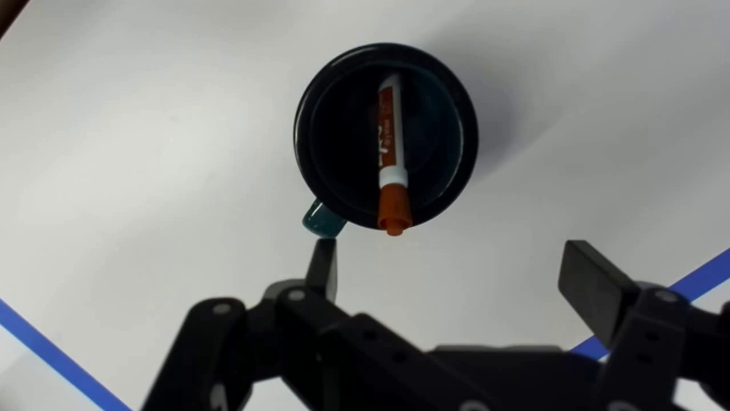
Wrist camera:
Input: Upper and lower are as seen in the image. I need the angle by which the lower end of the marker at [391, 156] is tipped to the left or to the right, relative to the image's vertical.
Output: right by 3 deg
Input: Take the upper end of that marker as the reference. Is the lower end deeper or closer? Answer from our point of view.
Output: closer
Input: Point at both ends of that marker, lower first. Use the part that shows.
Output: [395, 235] and [387, 74]
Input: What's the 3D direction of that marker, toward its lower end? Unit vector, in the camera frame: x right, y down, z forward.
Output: x=0.01, y=0.88, z=-0.47
